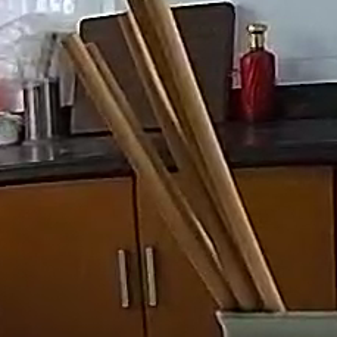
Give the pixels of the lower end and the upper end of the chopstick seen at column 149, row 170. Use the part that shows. column 233, row 308 and column 71, row 31
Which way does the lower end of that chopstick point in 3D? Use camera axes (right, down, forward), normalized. (0.52, 0.85, 0.13)
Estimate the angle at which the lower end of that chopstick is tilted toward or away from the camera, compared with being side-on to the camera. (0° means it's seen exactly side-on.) 7° away from the camera
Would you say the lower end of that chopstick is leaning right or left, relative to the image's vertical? Right
